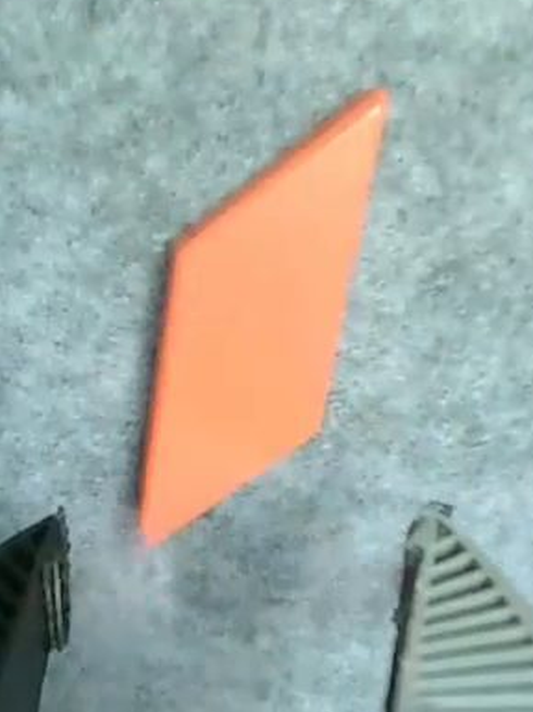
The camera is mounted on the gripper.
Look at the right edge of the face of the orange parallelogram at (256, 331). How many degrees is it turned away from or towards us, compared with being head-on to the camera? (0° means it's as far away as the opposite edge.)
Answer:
14 deg away
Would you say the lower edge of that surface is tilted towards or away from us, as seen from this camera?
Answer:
away
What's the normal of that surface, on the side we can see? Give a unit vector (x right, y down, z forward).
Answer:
(0.24, 0.33, -0.91)
